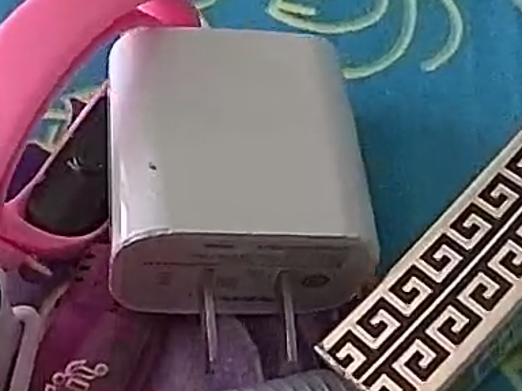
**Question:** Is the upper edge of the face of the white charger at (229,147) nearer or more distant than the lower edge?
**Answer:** more distant

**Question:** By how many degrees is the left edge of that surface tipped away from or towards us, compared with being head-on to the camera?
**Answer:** towards by 11°

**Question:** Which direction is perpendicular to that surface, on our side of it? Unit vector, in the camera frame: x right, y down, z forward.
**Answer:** (0.19, -0.51, -0.84)

